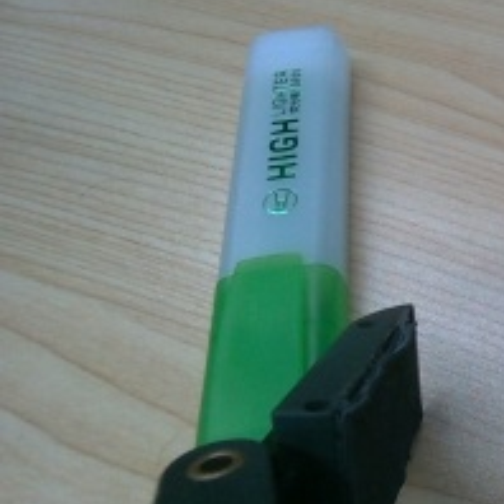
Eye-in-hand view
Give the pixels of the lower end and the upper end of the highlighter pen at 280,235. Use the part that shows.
258,442 and 304,21
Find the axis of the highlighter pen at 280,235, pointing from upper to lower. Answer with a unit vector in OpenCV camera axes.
(-0.11, 0.81, -0.58)
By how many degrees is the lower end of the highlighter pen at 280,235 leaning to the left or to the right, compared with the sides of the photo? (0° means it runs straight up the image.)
6 degrees to the left
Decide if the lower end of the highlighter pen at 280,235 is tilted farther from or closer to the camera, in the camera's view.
closer to the camera
